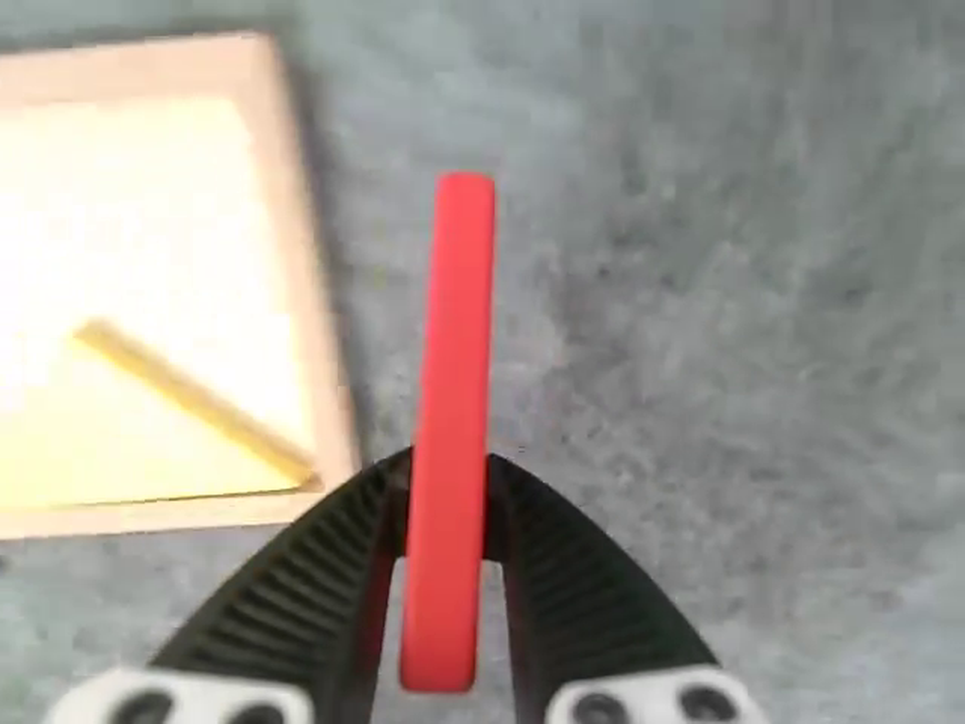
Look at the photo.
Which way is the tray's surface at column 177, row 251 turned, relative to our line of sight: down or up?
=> down
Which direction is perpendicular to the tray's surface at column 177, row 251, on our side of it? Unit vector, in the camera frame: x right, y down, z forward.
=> [-0.02, 0.38, -0.93]
